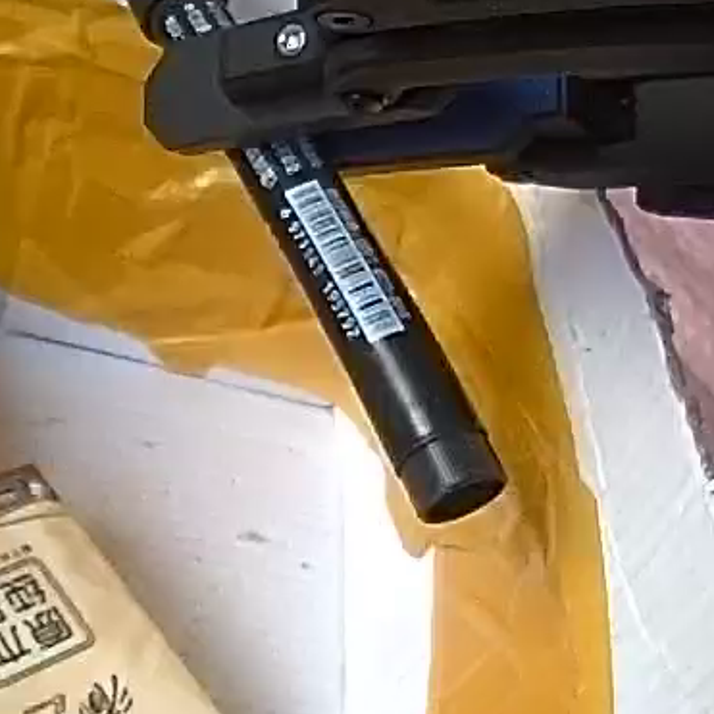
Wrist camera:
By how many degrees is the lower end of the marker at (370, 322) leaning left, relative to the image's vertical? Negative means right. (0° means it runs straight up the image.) -28
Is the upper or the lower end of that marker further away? Upper
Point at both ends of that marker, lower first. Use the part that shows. (469, 516) and (263, 134)
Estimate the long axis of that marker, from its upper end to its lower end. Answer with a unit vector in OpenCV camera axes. (0.40, 0.81, -0.42)
